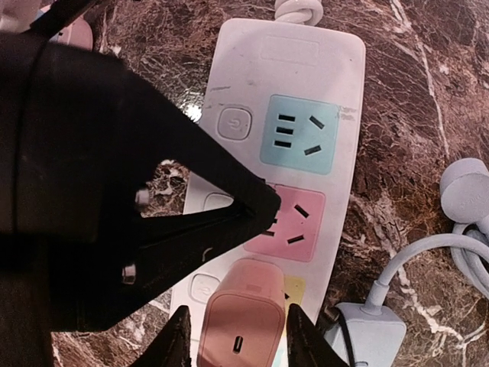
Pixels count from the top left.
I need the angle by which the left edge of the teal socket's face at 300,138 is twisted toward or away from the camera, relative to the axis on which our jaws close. Away by 9 degrees
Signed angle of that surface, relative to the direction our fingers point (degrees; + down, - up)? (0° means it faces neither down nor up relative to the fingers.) -25
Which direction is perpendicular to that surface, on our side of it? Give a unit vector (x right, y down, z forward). x=-0.13, y=0.01, z=-0.99
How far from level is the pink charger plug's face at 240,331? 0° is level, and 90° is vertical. 3 degrees
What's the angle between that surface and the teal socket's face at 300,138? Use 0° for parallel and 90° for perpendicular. 3 degrees
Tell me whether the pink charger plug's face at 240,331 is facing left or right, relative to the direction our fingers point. Left
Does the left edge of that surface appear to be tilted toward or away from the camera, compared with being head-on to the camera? Away
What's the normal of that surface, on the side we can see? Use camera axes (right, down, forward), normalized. x=-0.16, y=-0.04, z=-0.99
